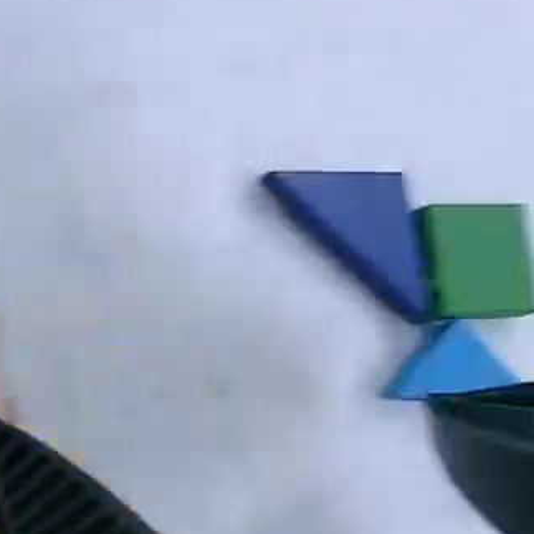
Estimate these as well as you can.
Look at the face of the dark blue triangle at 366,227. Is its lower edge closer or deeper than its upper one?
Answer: closer
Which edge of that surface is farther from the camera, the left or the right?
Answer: right
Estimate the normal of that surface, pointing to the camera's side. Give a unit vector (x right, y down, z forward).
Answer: [0.49, -0.25, -0.83]
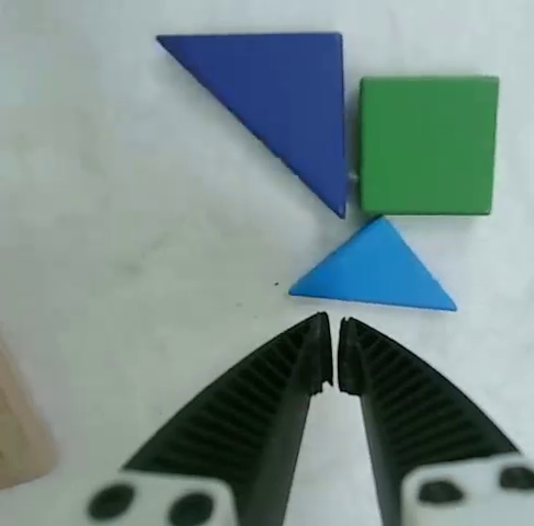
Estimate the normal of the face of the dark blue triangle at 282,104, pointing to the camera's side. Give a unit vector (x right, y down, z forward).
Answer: [-0.22, 0.21, -0.95]
